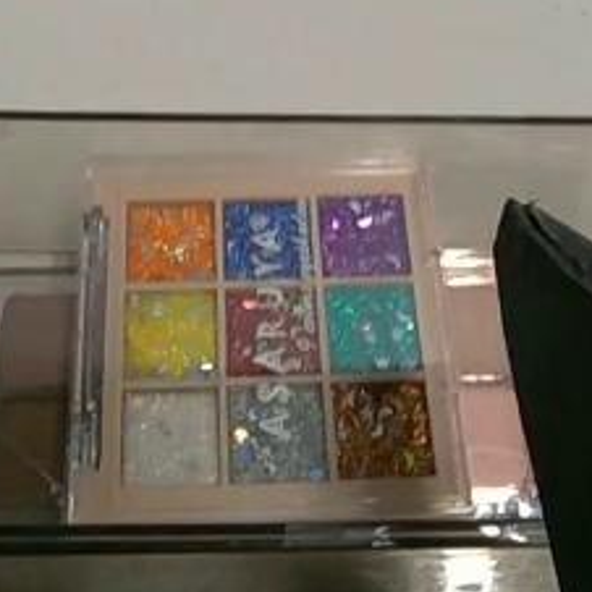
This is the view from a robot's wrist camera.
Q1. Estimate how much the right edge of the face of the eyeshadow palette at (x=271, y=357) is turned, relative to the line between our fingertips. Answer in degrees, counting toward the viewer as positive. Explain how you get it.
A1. Normal (right, down, forward): x=0.06, y=-0.35, z=-0.93
Line between the fingertips: x=1.00, y=0.01, z=0.03
Result: -2

